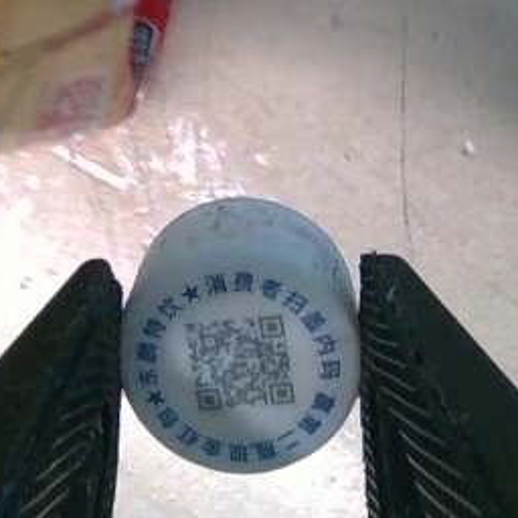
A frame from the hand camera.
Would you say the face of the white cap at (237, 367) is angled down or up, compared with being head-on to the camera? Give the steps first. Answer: Normal (right, down, forward): (0.02, 0.48, -0.88)
Result: Down.
